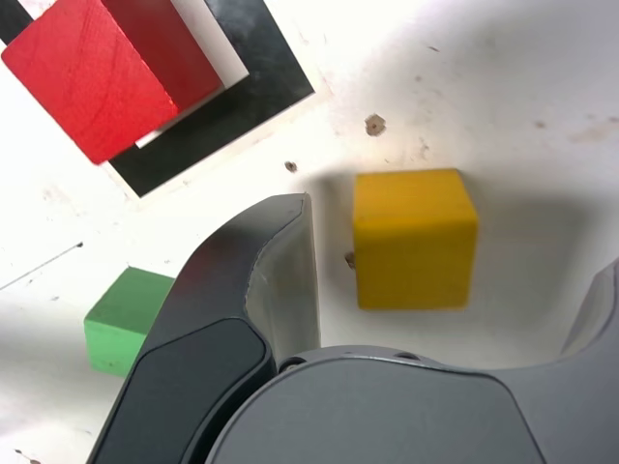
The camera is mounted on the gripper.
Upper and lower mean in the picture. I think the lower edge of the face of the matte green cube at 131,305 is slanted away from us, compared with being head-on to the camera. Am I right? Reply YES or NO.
NO
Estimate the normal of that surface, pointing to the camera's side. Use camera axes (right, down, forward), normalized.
(0.26, -0.79, -0.55)
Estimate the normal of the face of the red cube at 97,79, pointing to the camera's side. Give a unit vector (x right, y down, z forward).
(-0.11, 0.54, -0.84)
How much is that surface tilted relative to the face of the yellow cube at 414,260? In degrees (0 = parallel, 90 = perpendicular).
2 degrees.
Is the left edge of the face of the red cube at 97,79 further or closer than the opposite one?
Further.
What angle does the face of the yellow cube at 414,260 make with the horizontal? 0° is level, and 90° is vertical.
2 degrees.
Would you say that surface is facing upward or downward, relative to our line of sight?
Down.
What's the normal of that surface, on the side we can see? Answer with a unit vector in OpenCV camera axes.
(-0.13, 0.51, -0.85)
